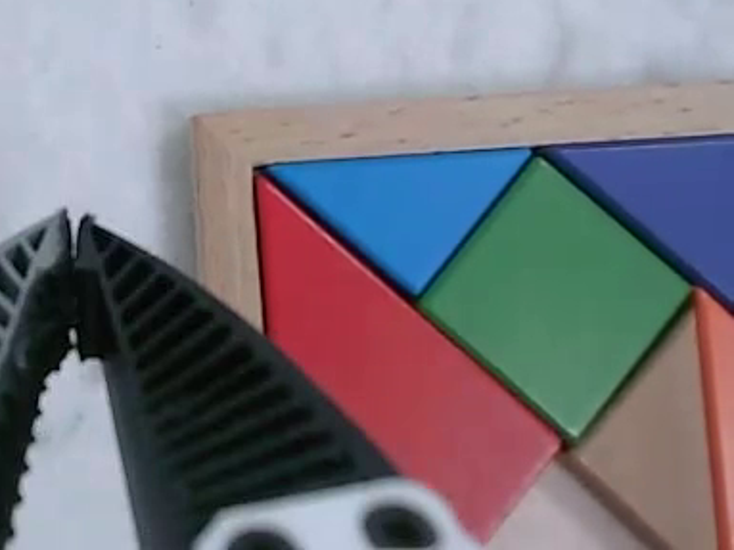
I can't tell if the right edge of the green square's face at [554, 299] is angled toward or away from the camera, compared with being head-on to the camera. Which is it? away
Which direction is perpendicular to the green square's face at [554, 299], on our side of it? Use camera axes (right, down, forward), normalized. (0.28, 0.06, -0.96)
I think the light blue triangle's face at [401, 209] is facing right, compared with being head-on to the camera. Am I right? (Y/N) Y
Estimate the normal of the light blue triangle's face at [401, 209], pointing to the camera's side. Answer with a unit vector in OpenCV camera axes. (0.29, 0.03, -0.96)
